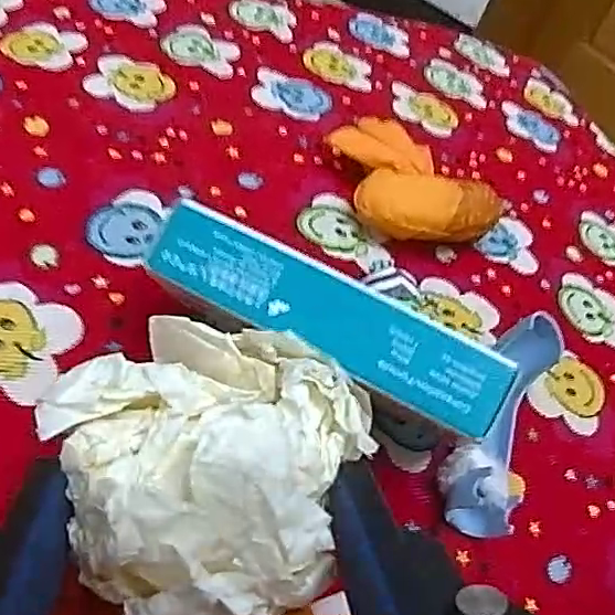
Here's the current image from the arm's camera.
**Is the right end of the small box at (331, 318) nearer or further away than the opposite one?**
Nearer.

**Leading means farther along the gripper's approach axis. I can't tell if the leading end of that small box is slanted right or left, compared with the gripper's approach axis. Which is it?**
Left.

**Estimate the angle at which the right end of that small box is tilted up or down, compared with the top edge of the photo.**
Down by 27 degrees.

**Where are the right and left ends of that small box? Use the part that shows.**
(502, 407) and (160, 232)

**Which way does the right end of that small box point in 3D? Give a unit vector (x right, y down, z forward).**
x=0.87, y=0.44, z=-0.20

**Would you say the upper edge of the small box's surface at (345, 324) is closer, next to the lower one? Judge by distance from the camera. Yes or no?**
No.

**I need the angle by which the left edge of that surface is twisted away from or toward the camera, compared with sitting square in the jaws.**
Away from the camera by 14 degrees.

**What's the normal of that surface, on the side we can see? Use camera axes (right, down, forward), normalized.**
x=-0.09, y=-0.25, z=-0.96

